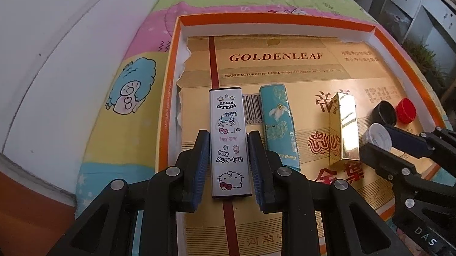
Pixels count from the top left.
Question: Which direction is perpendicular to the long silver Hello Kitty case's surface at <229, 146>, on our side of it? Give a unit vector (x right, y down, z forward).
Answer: x=-0.01, y=-0.36, z=-0.93

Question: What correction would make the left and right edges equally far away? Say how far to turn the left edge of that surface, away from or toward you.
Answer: 0 deg

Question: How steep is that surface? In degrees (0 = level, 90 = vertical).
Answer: 8 deg

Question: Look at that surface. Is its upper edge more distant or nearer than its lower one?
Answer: More distant

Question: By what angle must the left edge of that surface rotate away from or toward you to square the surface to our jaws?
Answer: Turn it toward me by 1 deg

